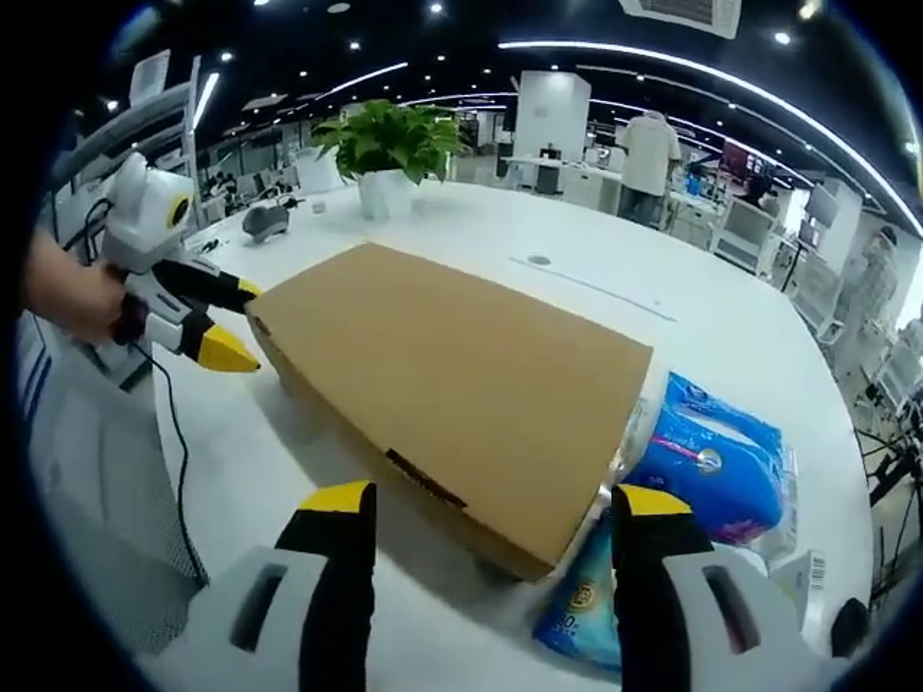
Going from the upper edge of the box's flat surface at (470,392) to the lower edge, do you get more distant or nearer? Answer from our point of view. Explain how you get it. Normal (right, down, forward): [-0.03, -0.76, -0.64]
Result: Nearer
